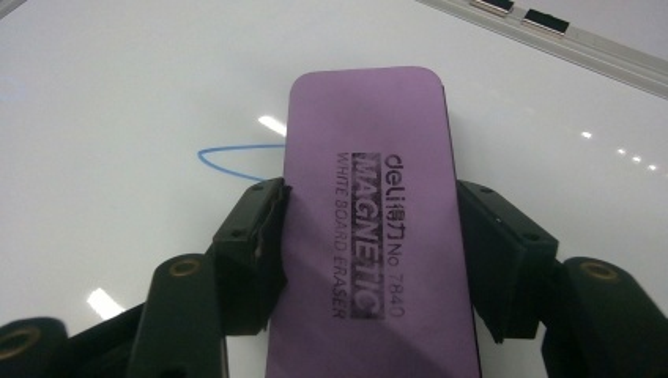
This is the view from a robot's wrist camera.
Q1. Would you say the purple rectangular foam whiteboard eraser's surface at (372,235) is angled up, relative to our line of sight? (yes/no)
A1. Yes.

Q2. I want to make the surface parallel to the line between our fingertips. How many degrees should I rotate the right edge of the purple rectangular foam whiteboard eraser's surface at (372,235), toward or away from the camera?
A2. Turn it 8° away from the camera.

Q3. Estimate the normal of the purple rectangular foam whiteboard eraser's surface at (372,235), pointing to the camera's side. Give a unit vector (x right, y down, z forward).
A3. x=-0.12, y=-0.32, z=-0.94

